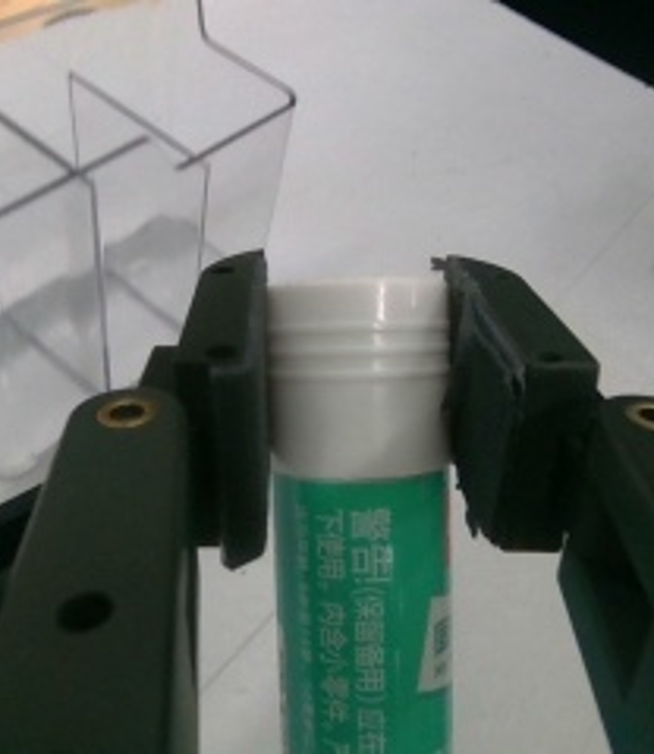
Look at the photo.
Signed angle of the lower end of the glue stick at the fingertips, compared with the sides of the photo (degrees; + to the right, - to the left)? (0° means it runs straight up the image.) 4
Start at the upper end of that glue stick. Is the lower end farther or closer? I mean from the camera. Farther.
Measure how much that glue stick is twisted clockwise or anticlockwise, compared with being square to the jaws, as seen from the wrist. 4 degrees anticlockwise.
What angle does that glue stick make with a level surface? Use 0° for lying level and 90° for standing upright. 40 degrees.
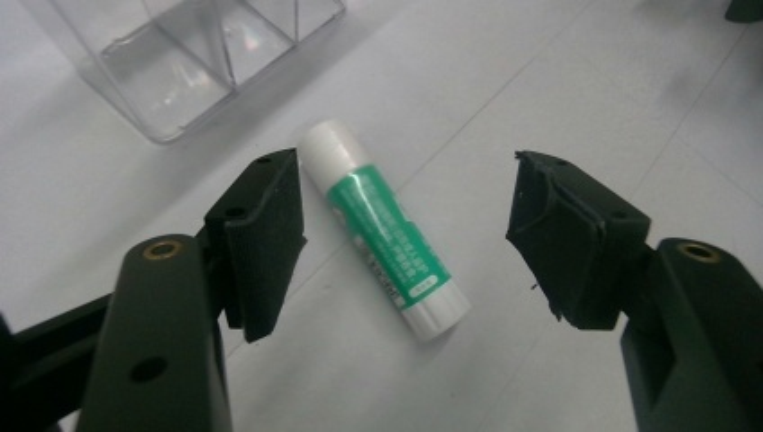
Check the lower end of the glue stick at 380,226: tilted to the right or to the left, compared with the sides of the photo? Right.
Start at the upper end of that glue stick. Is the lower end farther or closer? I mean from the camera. Closer.
